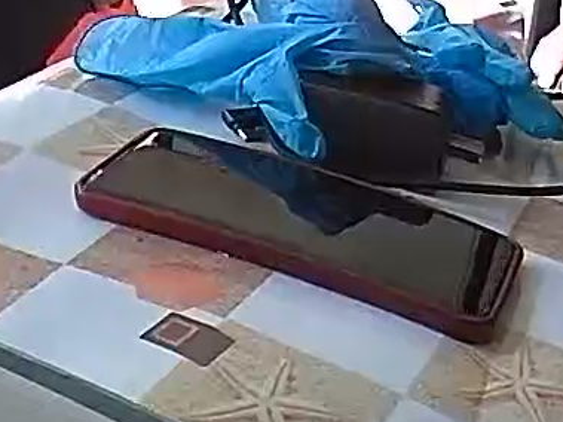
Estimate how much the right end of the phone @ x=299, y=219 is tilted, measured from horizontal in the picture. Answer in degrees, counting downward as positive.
18

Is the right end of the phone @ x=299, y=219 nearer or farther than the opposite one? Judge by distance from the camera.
nearer

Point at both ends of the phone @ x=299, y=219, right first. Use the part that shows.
x=510, y=298 and x=82, y=162

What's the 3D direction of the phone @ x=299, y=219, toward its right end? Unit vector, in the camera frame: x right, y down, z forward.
(0.93, 0.26, -0.27)

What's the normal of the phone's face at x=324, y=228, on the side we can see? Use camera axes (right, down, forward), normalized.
(0.11, -0.87, -0.47)

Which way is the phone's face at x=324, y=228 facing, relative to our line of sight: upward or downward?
up

